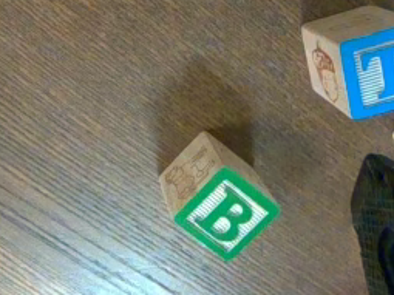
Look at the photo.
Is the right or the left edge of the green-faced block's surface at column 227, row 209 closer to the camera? left
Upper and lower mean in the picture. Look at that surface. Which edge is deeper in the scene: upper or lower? lower
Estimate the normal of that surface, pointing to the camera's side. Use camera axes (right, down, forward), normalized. (0.20, 0.43, -0.88)
